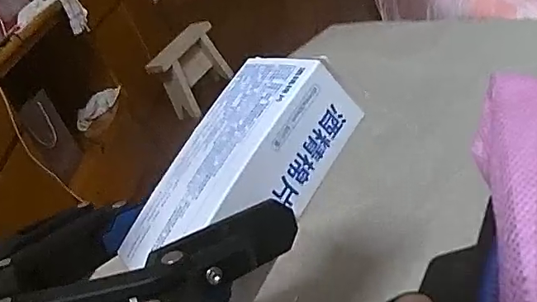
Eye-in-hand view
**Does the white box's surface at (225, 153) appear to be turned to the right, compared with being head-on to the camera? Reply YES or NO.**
NO

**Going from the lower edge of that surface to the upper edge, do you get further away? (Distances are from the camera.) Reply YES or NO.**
YES

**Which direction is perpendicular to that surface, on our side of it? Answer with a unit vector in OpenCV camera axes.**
x=-0.64, y=-0.58, z=-0.51

